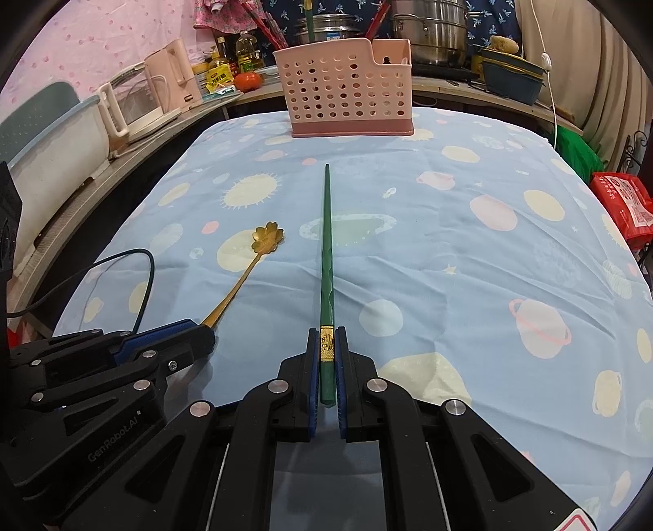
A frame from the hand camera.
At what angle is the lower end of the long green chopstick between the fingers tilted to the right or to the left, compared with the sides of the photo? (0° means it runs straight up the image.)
0 degrees
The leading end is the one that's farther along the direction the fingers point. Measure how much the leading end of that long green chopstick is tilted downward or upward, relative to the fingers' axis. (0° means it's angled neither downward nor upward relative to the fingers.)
32 degrees upward
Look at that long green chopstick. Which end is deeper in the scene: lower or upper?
the upper end
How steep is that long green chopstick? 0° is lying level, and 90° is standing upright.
4 degrees
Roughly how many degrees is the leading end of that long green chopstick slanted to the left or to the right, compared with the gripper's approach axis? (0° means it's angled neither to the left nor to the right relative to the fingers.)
0 degrees
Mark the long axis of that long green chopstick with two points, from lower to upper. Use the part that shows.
[327, 407] and [327, 164]
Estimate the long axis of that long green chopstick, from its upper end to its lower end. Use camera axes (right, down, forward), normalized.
(0.00, 0.71, -0.71)
